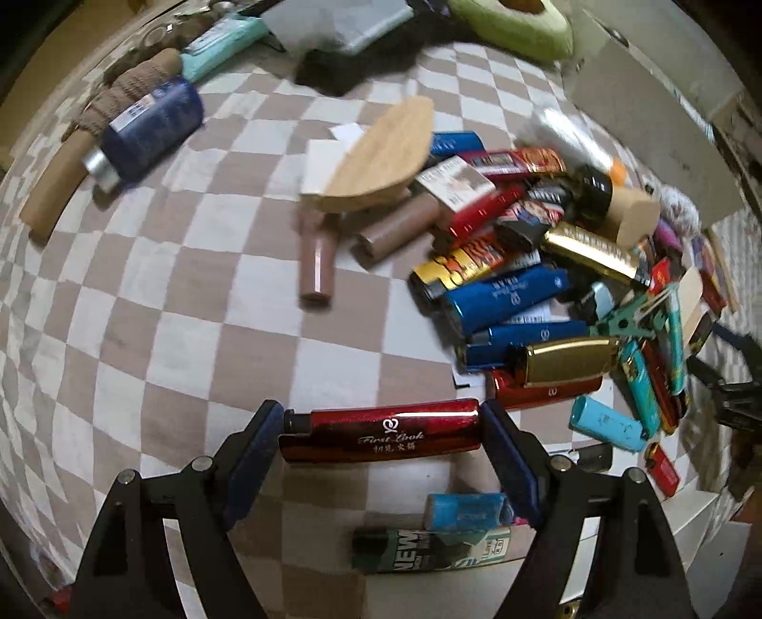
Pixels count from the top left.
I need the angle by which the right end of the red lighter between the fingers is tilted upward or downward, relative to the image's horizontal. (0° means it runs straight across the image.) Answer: Up by 5°
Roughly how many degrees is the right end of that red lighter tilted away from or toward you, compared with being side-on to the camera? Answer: Toward by 2°
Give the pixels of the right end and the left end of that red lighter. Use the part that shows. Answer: (481, 422) and (279, 440)
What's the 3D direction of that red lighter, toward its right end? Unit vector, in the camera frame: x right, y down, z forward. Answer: [0.99, -0.10, 0.00]
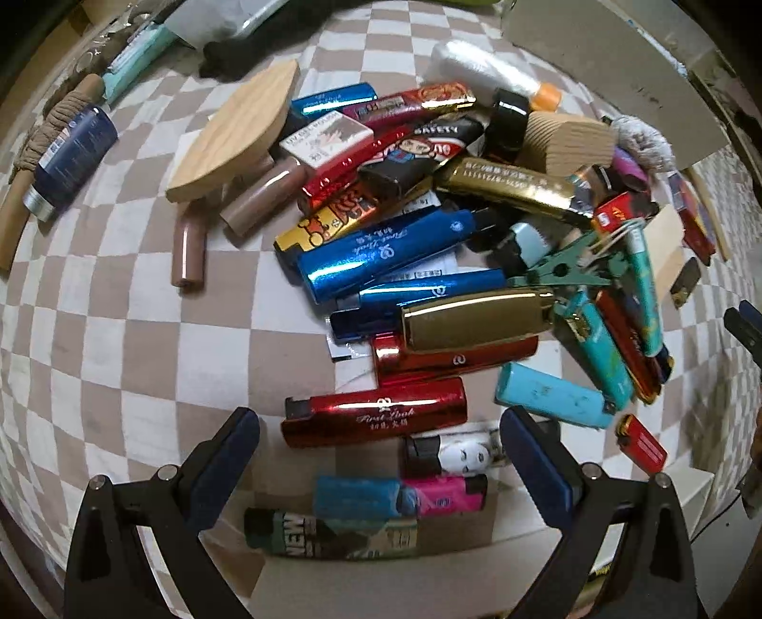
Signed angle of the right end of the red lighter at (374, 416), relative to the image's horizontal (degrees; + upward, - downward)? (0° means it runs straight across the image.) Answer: 10
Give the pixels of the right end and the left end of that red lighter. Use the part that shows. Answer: (465, 397) and (281, 429)
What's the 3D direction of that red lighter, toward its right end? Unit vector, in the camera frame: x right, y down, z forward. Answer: [0.98, -0.14, 0.14]
